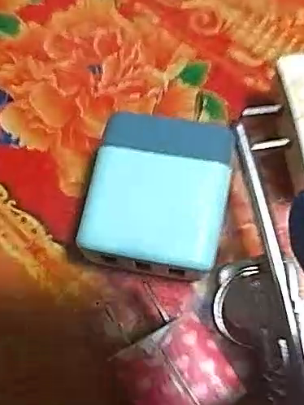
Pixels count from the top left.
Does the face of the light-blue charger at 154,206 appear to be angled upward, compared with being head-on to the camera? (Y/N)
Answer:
Y
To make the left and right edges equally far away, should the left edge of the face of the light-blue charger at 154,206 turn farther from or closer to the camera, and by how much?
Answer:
Turn it closer to the camera by 1°
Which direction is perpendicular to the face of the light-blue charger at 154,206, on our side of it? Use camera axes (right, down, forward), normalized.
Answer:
(-0.02, -0.25, -0.97)
